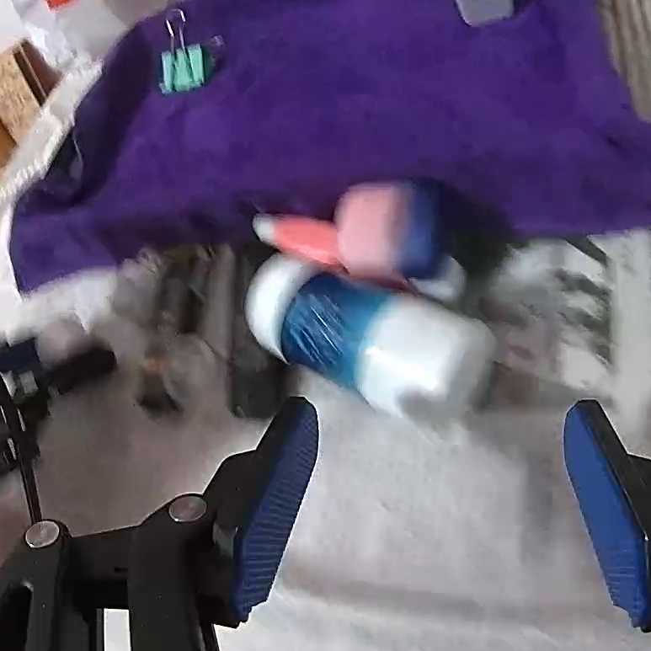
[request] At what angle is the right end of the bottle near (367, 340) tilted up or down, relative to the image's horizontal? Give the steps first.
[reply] Ends: right (487, 384); left (248, 293)
Result: Down by 21 deg
